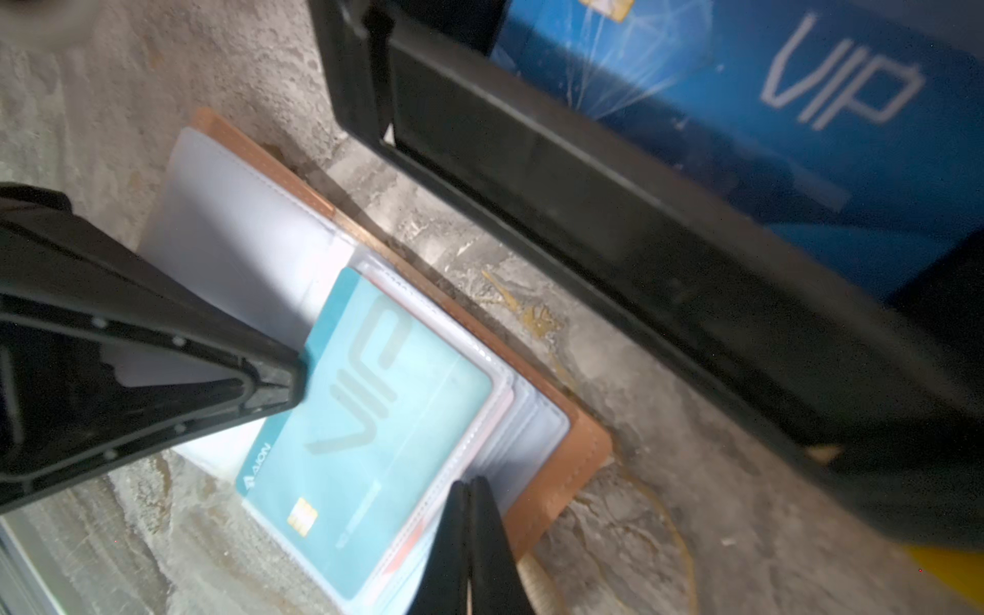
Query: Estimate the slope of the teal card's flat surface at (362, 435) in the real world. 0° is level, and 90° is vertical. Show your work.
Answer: Normal (right, down, forward): x=-0.19, y=0.07, z=-0.98
Up: x=-0.23, y=0.07, z=-0.97
Result: 3 degrees
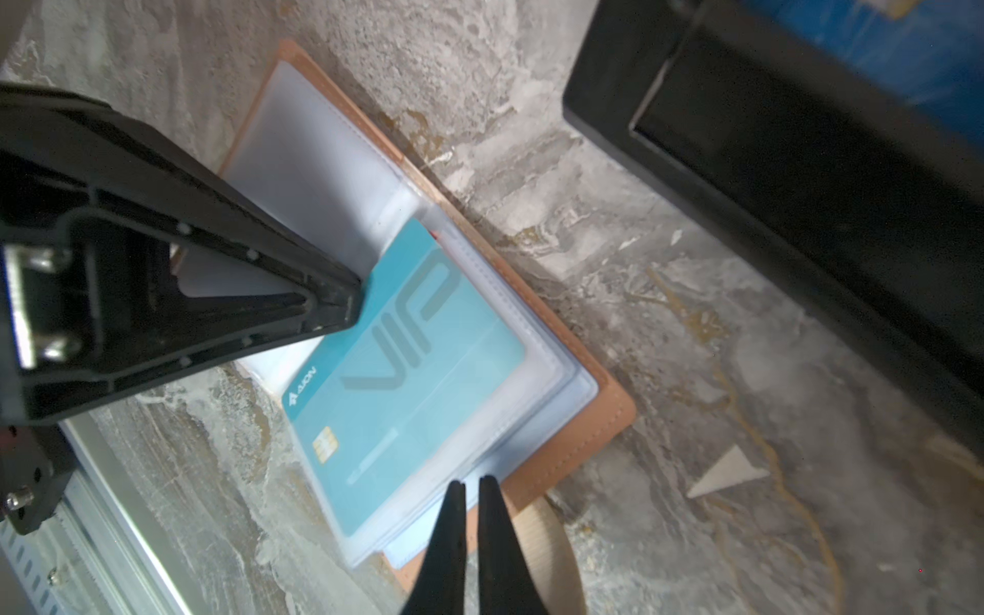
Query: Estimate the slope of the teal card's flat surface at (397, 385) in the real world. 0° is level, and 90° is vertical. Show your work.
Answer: Normal (right, down, forward): x=-0.29, y=-0.03, z=-0.96
Up: x=-0.26, y=0.10, z=-0.96
Result: 8 degrees
